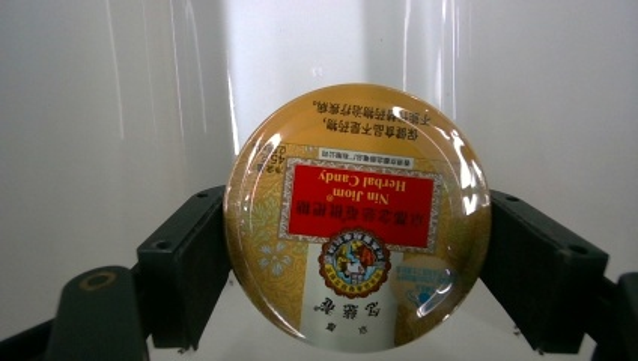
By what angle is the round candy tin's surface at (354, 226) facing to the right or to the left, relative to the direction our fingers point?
0°.
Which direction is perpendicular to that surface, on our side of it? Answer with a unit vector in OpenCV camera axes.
[0.00, 0.01, -1.00]
